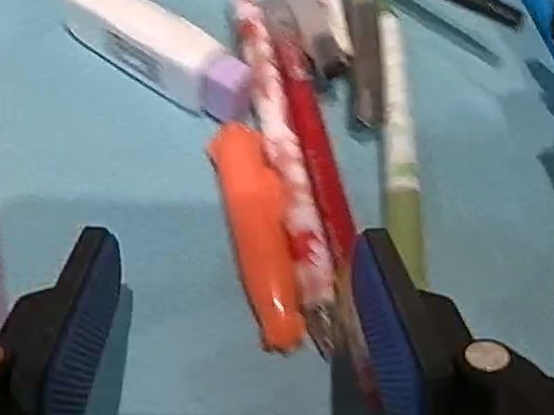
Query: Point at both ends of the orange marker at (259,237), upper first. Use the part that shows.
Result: (230,122) and (289,352)
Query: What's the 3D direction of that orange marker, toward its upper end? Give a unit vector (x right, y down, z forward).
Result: x=-0.24, y=-0.88, z=0.42
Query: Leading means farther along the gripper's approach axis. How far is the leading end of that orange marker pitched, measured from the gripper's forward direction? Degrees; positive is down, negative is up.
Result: -37
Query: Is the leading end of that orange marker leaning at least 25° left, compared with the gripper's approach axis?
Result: No
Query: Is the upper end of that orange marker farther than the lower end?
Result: Yes
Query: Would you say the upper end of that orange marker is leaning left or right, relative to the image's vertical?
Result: Left
